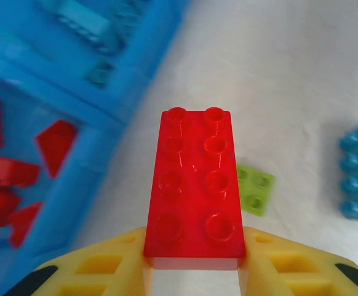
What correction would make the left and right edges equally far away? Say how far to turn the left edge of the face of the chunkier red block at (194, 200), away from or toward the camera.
Turn it toward the camera by 1°.
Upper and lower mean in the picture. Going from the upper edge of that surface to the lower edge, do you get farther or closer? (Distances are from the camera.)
Closer.
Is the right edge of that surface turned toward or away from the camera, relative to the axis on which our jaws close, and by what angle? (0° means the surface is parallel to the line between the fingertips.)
Toward by 1°.
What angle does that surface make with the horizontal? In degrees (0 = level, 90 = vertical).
24°.
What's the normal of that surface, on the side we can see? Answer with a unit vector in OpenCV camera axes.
x=-0.07, y=-0.59, z=-0.81
